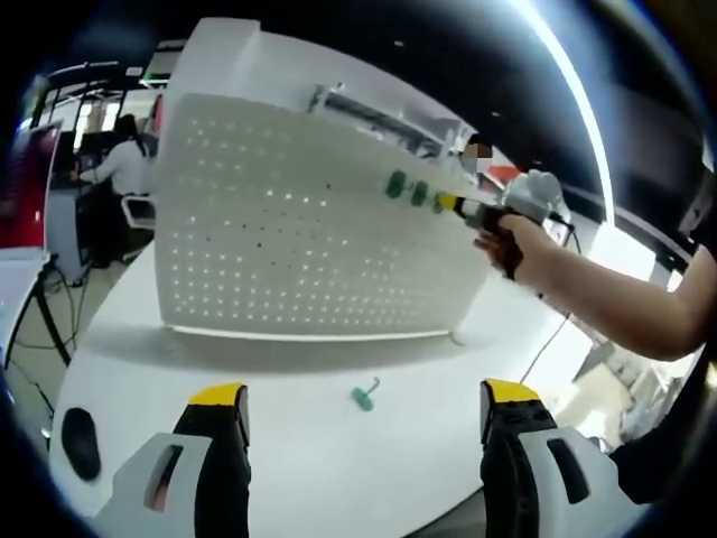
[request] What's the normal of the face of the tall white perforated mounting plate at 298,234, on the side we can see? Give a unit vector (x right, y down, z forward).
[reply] [0.37, 0.46, -0.80]
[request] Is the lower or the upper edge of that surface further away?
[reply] Lower.
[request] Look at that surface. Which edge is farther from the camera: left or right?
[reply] Right.
